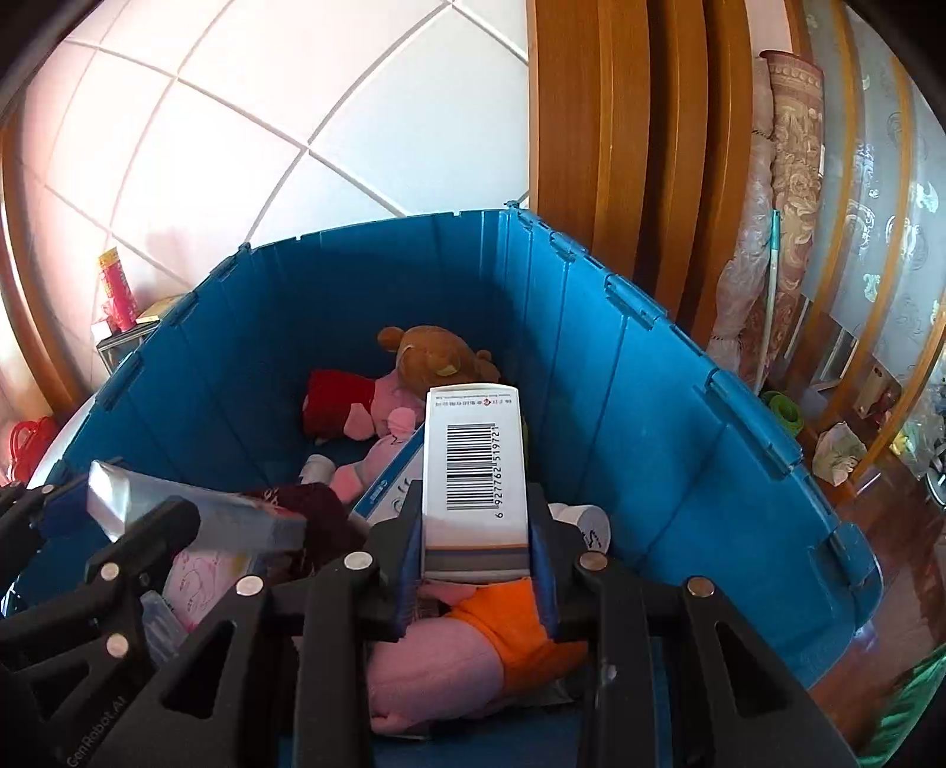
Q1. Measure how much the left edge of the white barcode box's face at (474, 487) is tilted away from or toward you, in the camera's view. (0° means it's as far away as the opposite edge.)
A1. away from me by 3 degrees

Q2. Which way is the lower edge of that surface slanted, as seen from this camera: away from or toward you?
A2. toward me

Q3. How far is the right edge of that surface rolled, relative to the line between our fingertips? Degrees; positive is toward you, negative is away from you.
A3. 3

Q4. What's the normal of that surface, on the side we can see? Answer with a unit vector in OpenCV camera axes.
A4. x=-0.05, y=-0.53, z=-0.85

